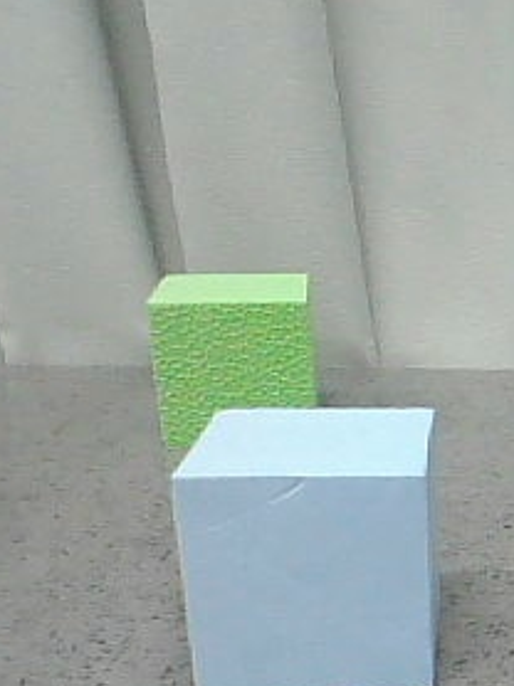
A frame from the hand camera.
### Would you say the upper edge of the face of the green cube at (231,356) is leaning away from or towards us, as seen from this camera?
Towards

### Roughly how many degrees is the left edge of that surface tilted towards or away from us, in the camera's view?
3° away

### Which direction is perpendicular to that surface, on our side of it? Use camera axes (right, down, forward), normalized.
(-0.03, 0.28, -0.96)

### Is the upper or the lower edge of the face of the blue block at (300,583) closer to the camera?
Upper

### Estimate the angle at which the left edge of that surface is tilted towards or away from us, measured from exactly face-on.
7° away

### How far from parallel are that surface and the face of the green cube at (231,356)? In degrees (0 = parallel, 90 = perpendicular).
8°

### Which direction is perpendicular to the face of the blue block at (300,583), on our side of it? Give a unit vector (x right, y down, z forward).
(-0.15, 0.22, -0.96)

